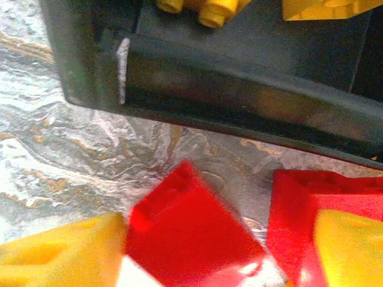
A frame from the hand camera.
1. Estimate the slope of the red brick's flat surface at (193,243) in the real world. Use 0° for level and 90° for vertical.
3°
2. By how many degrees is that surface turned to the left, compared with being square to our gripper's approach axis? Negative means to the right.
-10
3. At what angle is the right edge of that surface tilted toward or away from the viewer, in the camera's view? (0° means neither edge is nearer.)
away from the viewer by 6°
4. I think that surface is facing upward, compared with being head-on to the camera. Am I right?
no
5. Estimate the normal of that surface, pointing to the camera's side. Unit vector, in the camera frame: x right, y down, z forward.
x=0.07, y=0.20, z=-0.98
